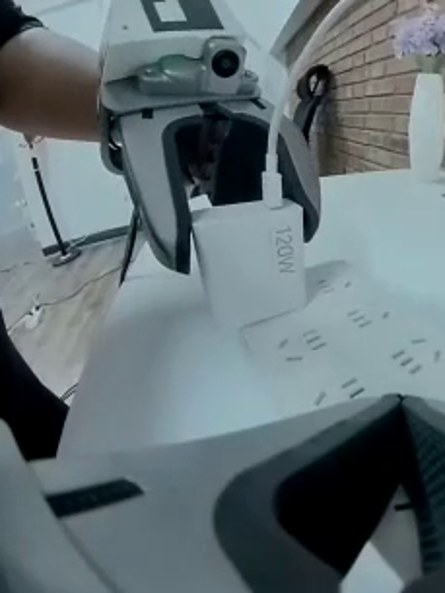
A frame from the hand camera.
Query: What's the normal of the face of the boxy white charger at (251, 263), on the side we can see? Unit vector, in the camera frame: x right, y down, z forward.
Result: [0.14, 0.54, -0.83]
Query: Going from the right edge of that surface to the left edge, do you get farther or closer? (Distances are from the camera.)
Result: Closer.
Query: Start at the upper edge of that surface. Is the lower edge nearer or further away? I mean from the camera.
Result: Further away.
